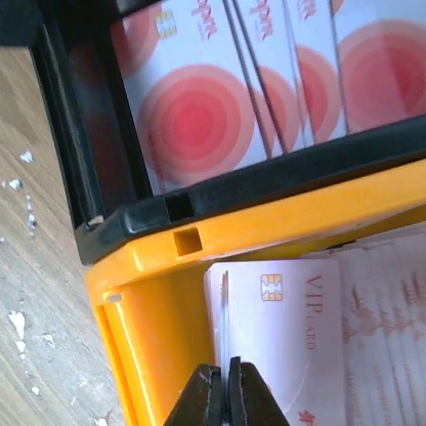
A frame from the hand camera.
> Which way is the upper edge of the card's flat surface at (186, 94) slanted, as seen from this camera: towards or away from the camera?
Away
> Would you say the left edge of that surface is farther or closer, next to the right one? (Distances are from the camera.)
Farther
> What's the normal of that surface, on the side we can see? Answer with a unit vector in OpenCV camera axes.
(-0.20, -0.09, -0.98)
